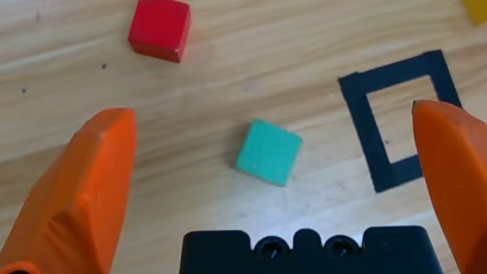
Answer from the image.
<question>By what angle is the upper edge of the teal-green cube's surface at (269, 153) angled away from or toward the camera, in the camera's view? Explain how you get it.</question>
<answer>Normal (right, down, forward): (0.08, -0.10, -0.99)
Result: 4 degrees away from the camera.</answer>
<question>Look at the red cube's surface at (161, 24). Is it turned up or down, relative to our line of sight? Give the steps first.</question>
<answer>Normal (right, down, forward): (0.08, -0.10, -0.99)
Result: Up.</answer>
